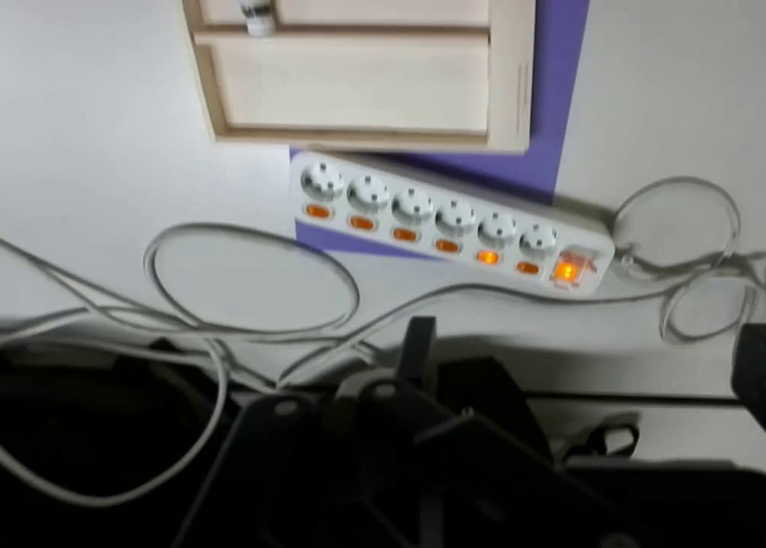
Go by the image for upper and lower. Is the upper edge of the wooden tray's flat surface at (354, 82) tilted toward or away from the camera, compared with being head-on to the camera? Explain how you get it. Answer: Normal (right, down, forward): (-0.14, 0.51, -0.85)
Result: Toward.
